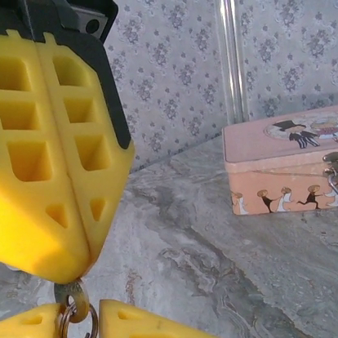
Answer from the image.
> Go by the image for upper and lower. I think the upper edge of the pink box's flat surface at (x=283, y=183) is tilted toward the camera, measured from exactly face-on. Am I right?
Yes
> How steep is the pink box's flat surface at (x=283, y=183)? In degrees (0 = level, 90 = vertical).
88 degrees
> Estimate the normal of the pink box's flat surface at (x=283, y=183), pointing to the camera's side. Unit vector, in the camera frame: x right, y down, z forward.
(-0.11, 0.44, -0.89)
